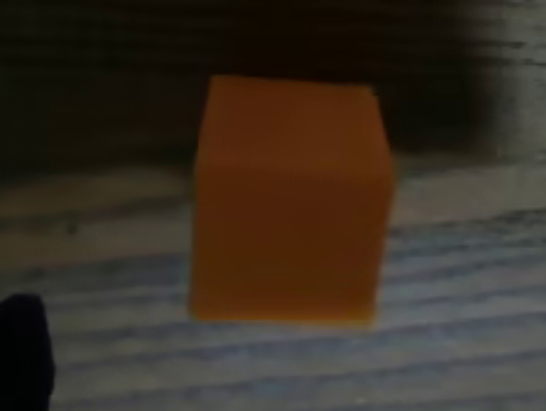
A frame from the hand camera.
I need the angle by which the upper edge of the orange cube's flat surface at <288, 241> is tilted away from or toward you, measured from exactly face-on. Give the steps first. Normal (right, down, forward): x=-0.03, y=0.53, z=-0.85
Result: toward by 35°
